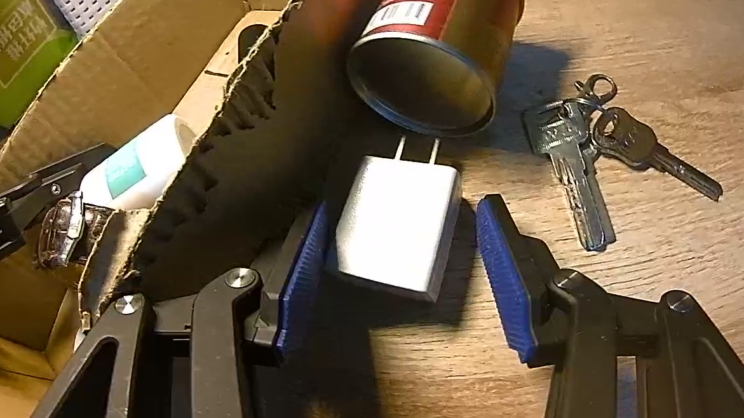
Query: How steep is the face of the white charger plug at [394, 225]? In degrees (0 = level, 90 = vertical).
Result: 2 degrees
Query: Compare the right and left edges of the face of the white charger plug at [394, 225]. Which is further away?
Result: Left
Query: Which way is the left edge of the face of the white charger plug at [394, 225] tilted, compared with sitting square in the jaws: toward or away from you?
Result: Away
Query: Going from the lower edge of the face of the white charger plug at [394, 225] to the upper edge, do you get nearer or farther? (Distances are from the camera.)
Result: Farther
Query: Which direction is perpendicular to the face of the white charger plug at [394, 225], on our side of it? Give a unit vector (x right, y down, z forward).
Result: x=-0.25, y=-0.36, z=-0.90
